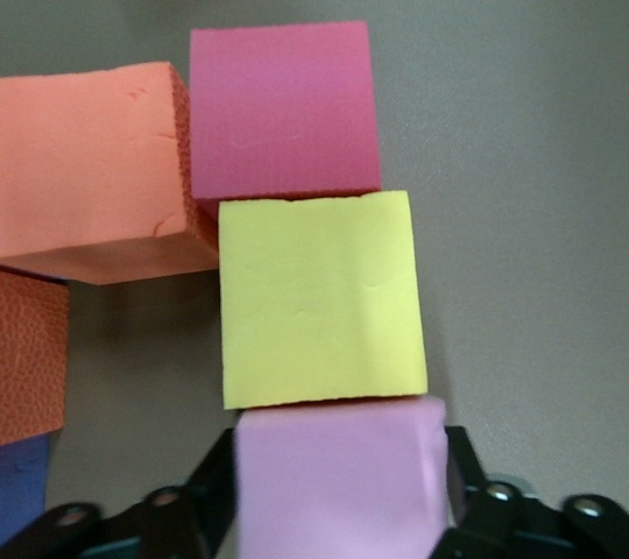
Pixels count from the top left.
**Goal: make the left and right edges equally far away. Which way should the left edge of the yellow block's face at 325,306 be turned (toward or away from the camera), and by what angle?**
turn it 5° toward the camera

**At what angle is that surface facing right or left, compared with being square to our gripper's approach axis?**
1° right

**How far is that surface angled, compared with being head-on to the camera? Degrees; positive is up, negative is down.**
6

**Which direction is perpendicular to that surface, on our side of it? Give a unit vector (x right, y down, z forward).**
[-0.11, -0.16, -0.98]

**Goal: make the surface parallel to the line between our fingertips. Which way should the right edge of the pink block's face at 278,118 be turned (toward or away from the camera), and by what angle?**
0°

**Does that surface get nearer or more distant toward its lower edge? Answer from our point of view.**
nearer

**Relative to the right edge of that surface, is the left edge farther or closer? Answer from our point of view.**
farther

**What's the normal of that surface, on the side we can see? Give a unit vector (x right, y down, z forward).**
[-0.12, -0.15, -0.98]

